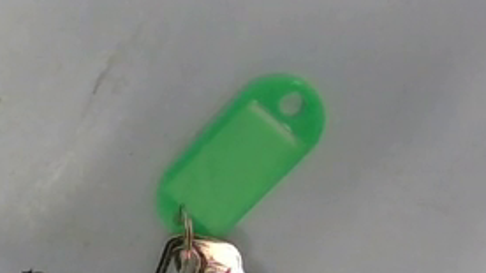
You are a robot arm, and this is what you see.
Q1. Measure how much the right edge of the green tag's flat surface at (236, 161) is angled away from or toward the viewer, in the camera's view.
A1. away from the viewer by 5 degrees

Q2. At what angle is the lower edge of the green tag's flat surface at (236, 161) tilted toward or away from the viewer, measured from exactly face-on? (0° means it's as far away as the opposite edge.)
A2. toward the viewer by 3 degrees

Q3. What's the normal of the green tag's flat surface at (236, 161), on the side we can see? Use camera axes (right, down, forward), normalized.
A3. (0.09, -0.08, -0.99)

